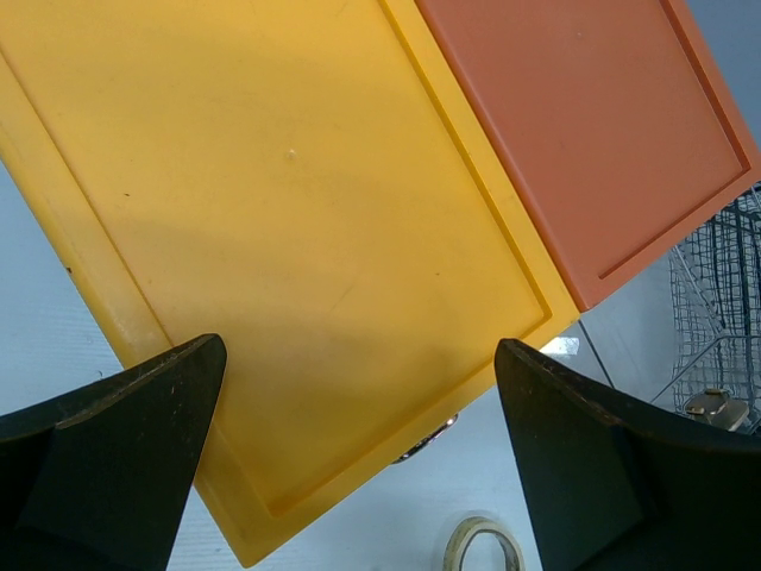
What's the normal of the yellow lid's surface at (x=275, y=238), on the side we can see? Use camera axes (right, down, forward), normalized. (0.35, -0.15, -0.92)
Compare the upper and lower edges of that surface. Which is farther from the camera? The upper edge.
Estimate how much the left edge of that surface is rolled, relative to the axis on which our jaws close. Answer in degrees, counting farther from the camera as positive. -20
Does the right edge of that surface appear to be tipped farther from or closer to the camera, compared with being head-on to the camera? Farther from the camera.
